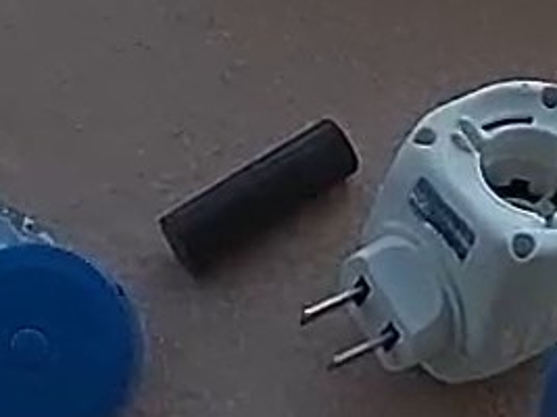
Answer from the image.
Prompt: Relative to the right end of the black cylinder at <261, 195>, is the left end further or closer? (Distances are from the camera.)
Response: closer

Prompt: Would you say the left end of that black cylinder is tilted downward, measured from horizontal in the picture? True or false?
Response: true

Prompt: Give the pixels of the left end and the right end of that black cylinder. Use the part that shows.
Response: <173, 250> and <349, 139>

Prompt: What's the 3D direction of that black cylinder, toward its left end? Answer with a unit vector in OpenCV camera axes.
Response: (-0.82, 0.52, -0.25)

